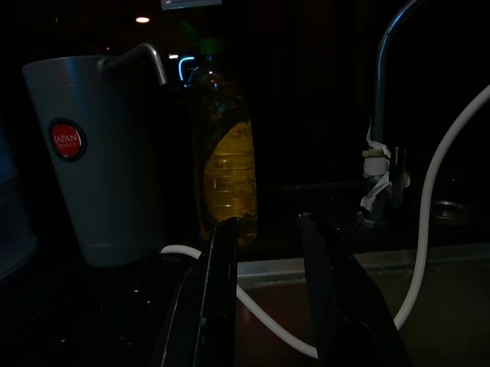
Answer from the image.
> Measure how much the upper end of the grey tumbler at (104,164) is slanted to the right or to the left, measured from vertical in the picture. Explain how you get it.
Ends: upper (70,57); lower (135,260)
Result: 18° to the left
